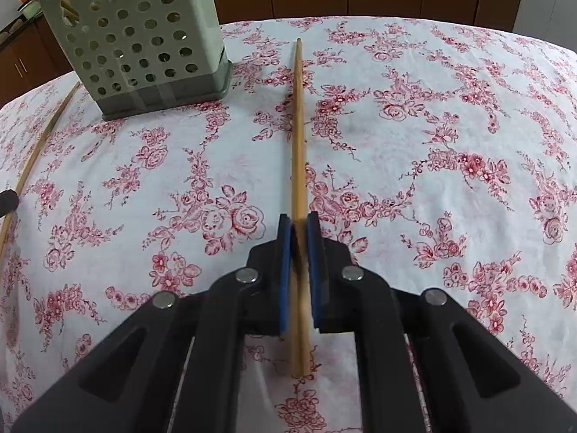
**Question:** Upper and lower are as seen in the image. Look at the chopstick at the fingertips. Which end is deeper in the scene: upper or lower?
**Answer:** upper

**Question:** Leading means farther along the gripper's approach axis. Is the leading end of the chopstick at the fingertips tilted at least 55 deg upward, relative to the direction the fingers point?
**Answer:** no

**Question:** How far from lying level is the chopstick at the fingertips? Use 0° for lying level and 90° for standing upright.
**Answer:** 1 deg

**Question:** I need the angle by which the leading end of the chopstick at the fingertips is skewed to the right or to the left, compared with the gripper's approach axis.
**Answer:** left by 1 deg

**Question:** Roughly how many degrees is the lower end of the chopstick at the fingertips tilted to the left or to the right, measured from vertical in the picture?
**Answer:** right by 1 deg

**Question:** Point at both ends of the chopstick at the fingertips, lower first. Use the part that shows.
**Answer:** <301, 376> and <297, 38>

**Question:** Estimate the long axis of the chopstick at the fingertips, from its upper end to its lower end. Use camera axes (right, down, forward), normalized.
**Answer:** [-0.01, 0.89, -0.45]

